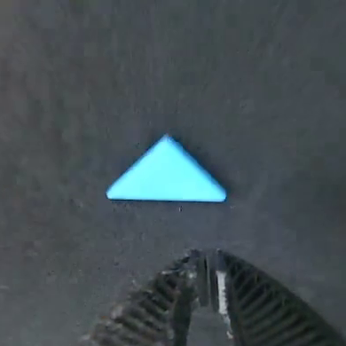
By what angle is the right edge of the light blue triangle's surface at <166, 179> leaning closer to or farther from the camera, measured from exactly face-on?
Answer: closer by 7 degrees
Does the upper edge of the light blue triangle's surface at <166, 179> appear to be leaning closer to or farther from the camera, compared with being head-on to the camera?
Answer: closer
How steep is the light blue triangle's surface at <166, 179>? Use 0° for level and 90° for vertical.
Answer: 3 degrees
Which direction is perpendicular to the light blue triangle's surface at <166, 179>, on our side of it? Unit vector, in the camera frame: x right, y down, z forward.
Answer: (-0.09, 0.31, -0.95)
